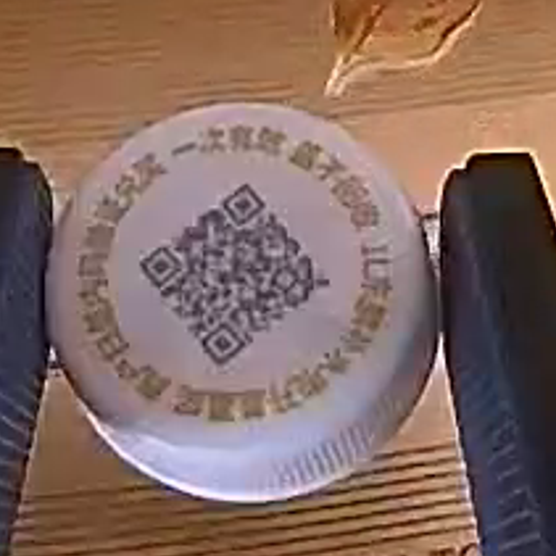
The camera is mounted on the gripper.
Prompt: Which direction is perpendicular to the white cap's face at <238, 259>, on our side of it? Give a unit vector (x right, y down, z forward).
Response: x=0.00, y=-0.37, z=-0.93

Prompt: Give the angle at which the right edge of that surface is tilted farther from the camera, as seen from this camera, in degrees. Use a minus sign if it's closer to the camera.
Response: -1

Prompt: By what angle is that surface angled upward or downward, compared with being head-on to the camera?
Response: 22 degrees up

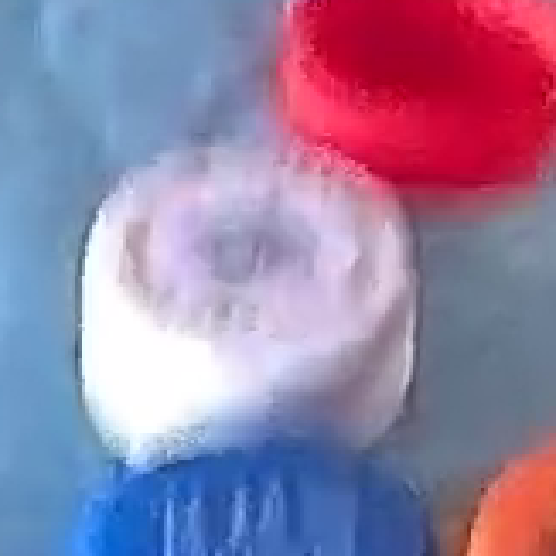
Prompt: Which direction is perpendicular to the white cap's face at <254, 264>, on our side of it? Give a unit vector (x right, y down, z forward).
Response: x=0.03, y=-0.73, z=-0.68

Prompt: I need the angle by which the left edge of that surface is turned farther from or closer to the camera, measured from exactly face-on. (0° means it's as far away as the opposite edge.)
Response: 2 degrees closer

